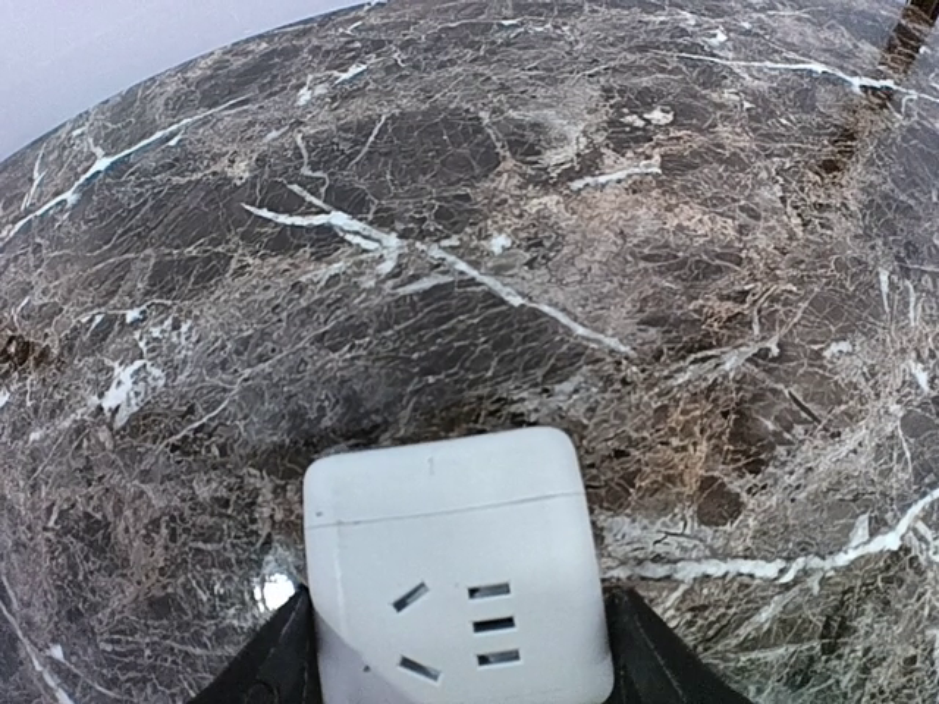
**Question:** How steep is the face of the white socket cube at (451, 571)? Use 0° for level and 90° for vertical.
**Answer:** 1°

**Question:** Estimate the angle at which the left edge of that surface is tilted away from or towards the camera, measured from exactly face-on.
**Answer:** Away from the camera by 5°

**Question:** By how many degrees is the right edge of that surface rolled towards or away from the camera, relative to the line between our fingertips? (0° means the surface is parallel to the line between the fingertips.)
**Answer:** Towards the camera by 3°

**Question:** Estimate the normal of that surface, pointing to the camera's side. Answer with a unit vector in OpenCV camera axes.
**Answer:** x=-0.05, y=-0.42, z=-0.91

